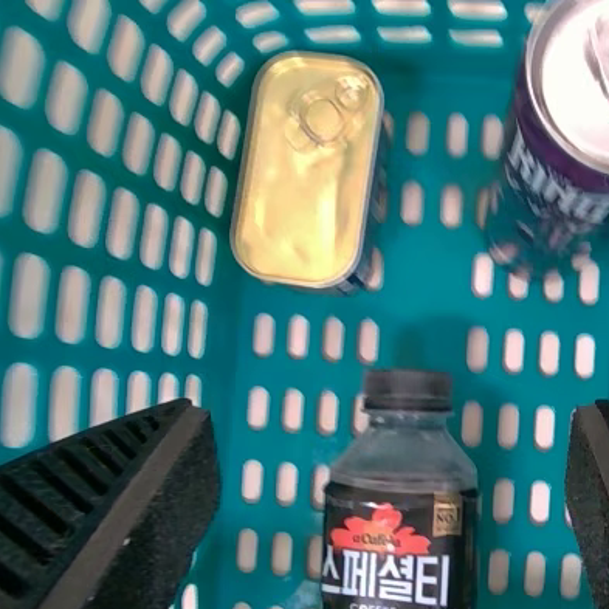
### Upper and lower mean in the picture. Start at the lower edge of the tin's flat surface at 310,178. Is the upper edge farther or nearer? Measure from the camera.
farther

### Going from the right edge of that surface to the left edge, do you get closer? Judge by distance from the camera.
no

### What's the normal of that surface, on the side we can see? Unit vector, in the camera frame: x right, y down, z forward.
[-0.25, -0.18, -0.95]

